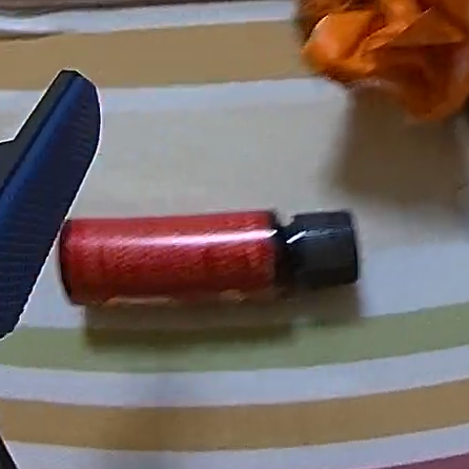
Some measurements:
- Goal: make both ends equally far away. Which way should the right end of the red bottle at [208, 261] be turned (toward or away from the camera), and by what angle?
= turn it 6 deg away from the camera
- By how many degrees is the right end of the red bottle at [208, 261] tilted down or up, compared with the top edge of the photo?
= 4 deg up
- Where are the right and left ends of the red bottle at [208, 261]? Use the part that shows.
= [358, 243] and [57, 266]
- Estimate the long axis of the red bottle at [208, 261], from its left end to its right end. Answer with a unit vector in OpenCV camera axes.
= x=0.99, y=-0.11, z=-0.05
